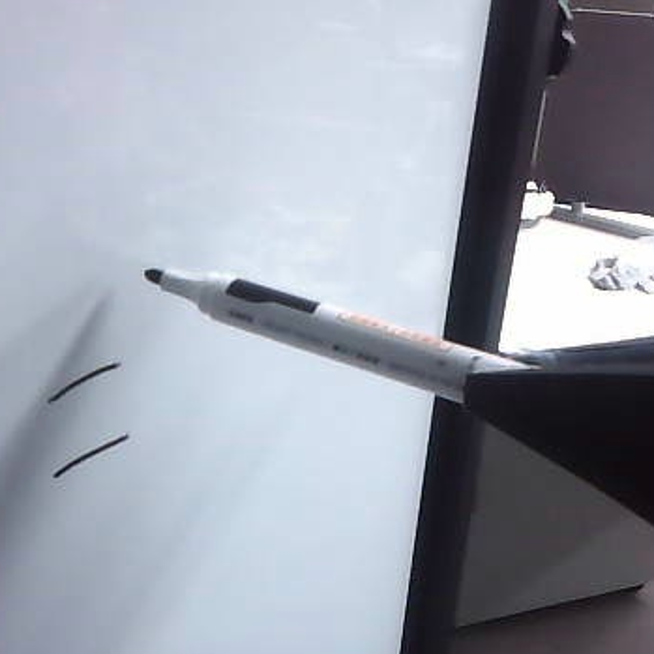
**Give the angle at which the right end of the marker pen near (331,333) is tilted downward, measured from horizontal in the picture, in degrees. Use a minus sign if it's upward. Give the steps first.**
Ends: right (517,392); left (144,273)
Result: 18

